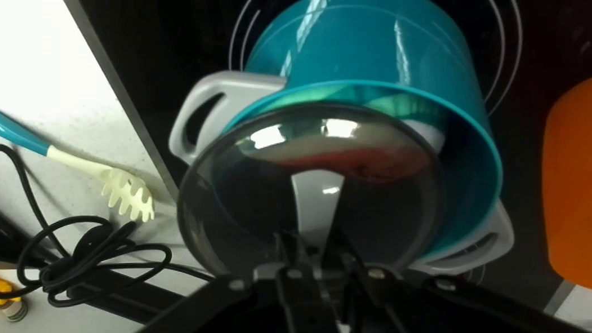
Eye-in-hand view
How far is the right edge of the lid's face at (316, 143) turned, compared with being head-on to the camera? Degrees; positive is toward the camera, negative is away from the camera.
-3
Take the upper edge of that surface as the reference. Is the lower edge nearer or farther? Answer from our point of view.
farther
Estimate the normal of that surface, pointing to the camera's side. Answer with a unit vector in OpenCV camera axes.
[0.00, 0.62, -0.79]
